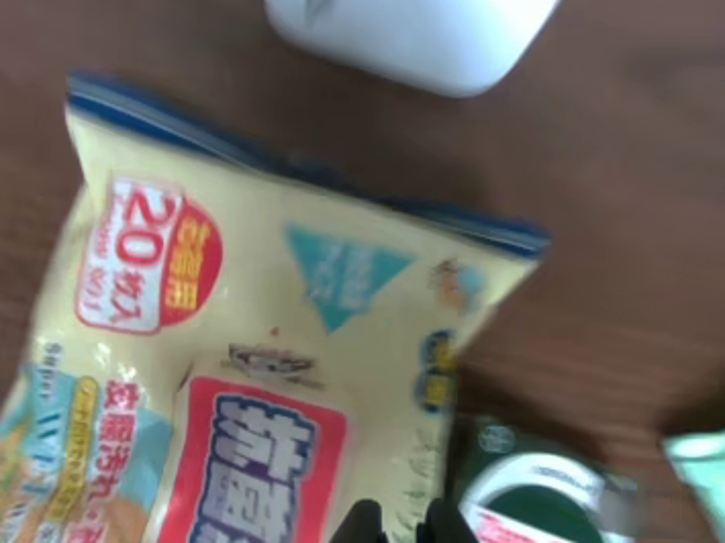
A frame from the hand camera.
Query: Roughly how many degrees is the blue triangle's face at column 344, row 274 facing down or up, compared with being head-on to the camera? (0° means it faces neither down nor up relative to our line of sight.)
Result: 5° up.
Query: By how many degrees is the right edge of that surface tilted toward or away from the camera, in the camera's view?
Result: 12° away.
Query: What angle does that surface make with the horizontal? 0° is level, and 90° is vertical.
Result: 11°.
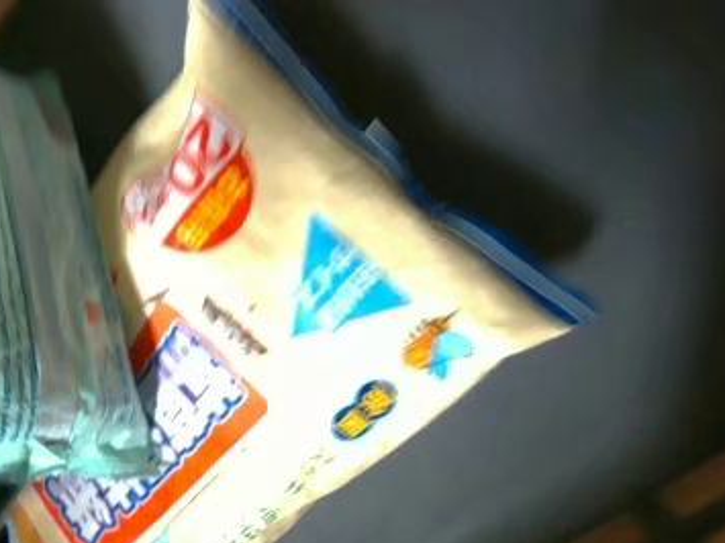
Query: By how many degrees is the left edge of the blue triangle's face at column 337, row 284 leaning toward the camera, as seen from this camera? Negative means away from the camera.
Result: 5
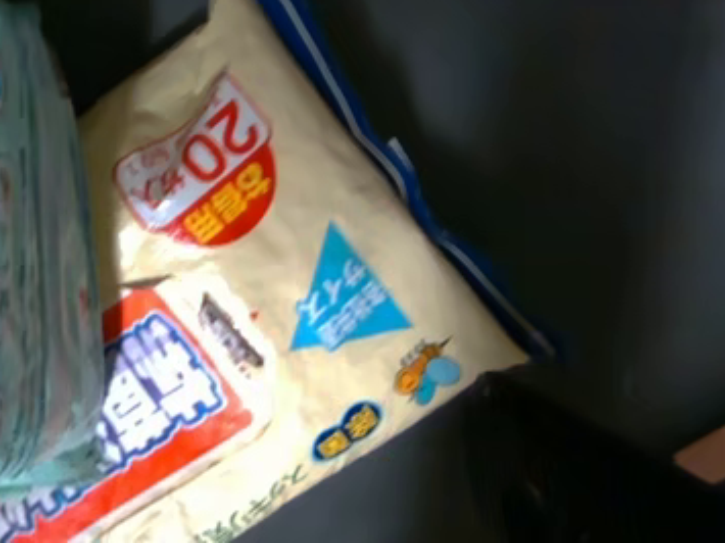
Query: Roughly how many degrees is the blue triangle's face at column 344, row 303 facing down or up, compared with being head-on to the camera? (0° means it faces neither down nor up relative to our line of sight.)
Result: 15° down.
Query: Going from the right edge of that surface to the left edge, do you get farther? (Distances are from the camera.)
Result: No.
